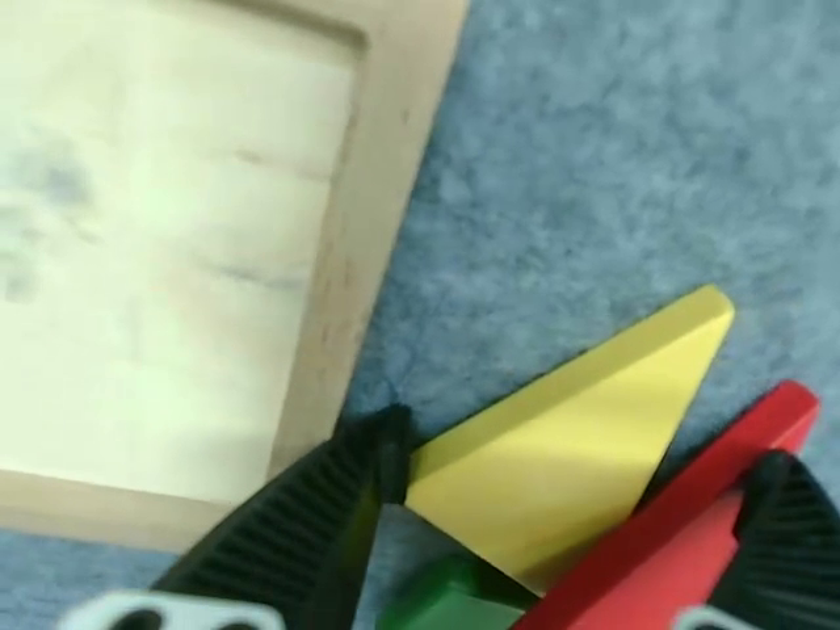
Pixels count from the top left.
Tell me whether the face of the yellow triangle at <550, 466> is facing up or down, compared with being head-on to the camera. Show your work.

Normal (right, down, forward): (0.02, 0.56, -0.83)
Result: Down

